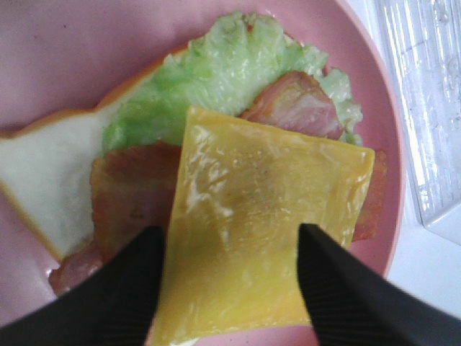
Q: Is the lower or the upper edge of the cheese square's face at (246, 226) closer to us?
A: The upper edge.
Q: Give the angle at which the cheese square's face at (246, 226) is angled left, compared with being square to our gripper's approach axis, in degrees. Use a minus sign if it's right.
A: -25
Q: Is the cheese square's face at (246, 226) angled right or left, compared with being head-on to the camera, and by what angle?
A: Right by 29 degrees.
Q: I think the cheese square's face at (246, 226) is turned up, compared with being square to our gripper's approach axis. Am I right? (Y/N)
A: Y
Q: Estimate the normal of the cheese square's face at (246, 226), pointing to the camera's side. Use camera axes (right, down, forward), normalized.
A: x=0.43, y=0.12, z=-0.90
